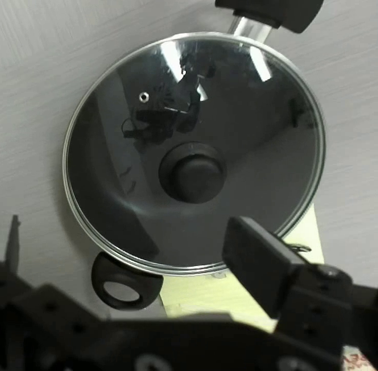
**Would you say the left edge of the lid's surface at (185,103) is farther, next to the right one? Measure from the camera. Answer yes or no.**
No

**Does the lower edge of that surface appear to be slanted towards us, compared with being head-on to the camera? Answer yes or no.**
No

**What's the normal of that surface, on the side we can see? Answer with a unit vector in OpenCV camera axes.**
(0.15, 0.37, -0.91)

